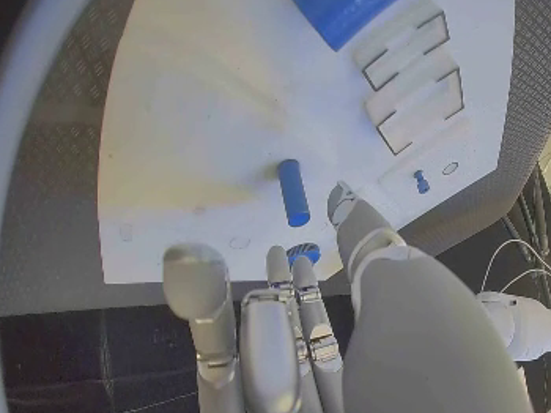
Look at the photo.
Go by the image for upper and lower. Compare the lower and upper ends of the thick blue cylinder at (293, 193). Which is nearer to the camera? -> Lower.
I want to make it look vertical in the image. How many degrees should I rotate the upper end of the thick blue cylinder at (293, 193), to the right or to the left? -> Turn it 12° right.
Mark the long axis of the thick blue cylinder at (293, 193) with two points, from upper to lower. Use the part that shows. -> (286, 160) and (301, 226)
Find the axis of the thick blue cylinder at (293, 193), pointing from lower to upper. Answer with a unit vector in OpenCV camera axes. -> x=-0.20, y=-0.81, z=0.56
